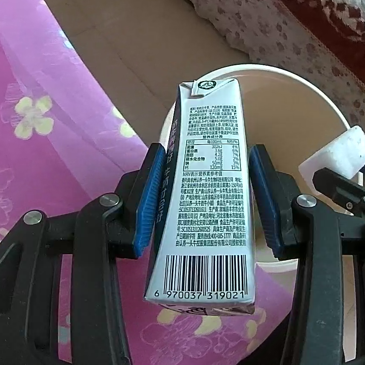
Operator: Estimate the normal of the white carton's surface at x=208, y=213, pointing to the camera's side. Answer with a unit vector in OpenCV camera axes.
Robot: [-0.12, -0.54, -0.83]
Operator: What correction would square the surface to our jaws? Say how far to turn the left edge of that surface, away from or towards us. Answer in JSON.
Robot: {"turn": "towards", "degrees": 4}
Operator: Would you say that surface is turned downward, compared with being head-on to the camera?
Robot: No
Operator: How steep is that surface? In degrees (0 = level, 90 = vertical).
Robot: 23°
